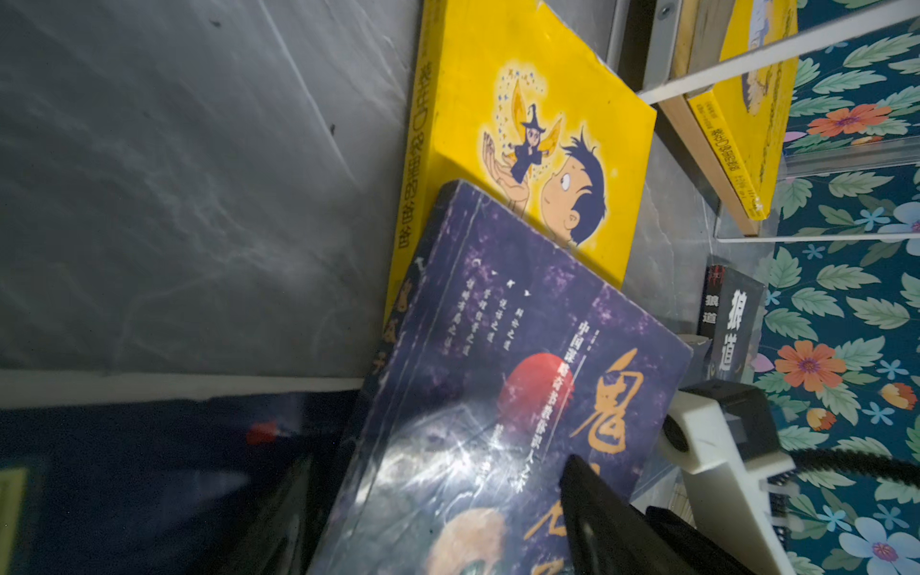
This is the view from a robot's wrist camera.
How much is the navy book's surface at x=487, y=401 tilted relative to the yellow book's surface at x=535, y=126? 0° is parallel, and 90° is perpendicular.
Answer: 7 degrees.
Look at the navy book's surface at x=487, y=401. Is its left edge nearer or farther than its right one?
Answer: Nearer.
